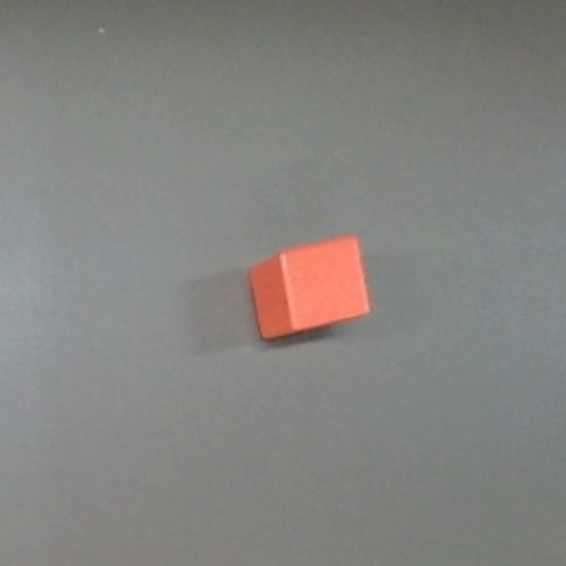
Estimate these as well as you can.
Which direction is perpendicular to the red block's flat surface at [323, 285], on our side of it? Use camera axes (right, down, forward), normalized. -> x=0.39, y=-0.16, z=-0.91
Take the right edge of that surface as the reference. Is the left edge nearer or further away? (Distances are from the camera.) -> Nearer
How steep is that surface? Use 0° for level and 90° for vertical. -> 1°
